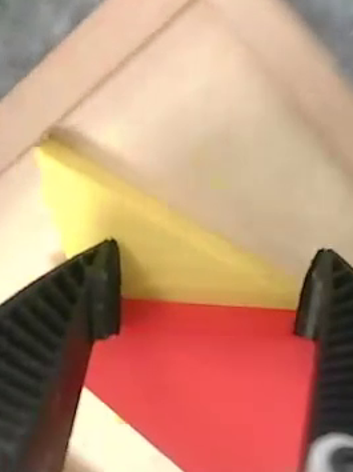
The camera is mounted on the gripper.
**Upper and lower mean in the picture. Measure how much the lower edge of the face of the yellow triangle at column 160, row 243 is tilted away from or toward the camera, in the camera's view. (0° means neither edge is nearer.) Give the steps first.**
Normal (right, down, forward): x=-0.06, y=0.61, z=-0.79
Result: 39 degrees away.

